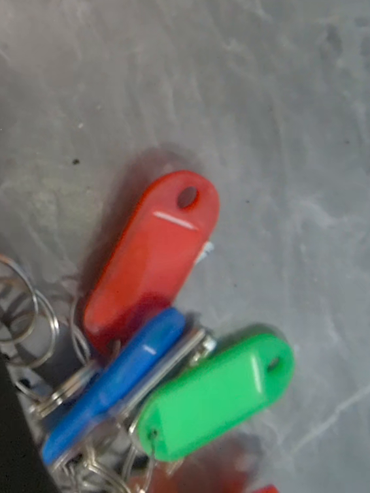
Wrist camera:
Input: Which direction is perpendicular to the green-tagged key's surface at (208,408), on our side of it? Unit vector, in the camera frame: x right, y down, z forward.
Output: x=0.60, y=0.41, z=-0.69
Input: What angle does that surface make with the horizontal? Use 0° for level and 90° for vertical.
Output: 5°
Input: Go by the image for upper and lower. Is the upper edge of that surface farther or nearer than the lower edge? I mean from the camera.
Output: nearer
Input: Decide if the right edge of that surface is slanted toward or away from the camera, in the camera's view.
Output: away
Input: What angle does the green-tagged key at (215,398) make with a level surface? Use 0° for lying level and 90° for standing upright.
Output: 6°
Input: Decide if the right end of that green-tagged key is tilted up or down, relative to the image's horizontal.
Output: up
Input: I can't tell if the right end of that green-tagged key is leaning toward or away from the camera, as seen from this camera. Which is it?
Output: away
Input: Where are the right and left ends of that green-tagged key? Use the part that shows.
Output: (290,348) and (142,447)
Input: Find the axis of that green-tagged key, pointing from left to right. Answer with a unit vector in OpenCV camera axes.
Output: x=0.77, y=-0.51, z=0.40
